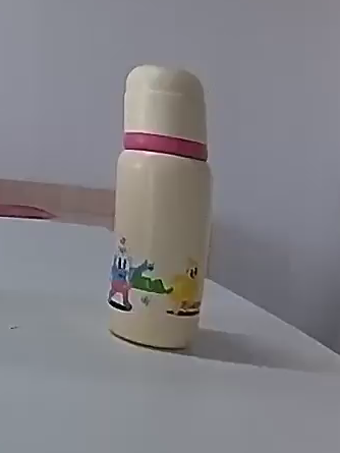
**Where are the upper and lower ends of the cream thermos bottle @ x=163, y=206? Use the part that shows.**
x=158, y=66 and x=155, y=346

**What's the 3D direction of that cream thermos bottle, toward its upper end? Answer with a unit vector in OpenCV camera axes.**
x=0.08, y=-1.00, z=0.01

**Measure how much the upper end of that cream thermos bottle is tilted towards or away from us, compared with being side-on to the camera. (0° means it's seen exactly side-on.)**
2° away from us

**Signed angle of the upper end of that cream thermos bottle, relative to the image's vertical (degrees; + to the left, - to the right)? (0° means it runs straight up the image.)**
-1

